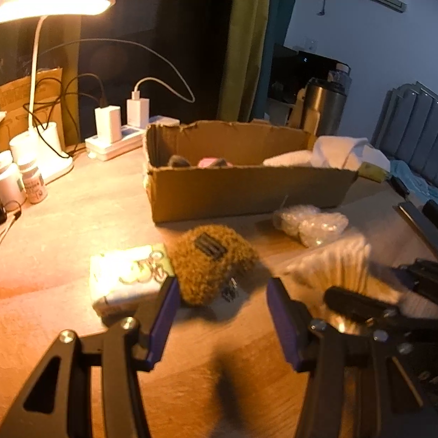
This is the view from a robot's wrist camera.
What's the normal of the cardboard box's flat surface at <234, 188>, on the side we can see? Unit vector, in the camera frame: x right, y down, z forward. [0.24, 0.78, -0.58]
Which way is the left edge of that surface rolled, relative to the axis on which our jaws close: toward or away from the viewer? toward
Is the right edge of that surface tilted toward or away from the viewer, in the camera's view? away
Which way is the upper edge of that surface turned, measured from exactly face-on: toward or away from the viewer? toward
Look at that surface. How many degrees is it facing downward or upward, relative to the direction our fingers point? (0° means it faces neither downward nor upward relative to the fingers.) down by 41°
